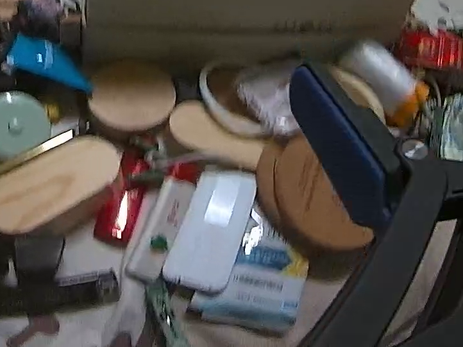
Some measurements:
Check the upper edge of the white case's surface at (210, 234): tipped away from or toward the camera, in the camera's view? away
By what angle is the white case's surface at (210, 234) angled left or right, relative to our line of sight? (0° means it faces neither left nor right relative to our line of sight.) right by 10 deg
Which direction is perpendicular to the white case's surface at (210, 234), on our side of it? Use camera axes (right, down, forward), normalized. (0.20, -0.48, -0.86)
